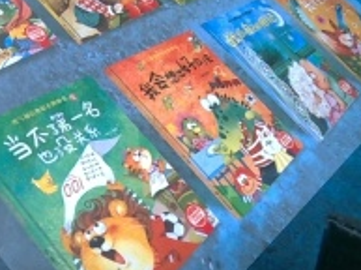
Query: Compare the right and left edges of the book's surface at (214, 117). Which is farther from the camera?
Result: right
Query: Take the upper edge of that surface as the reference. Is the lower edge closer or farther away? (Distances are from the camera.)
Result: closer
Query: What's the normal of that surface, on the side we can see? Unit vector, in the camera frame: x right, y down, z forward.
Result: (0.48, -0.56, -0.67)
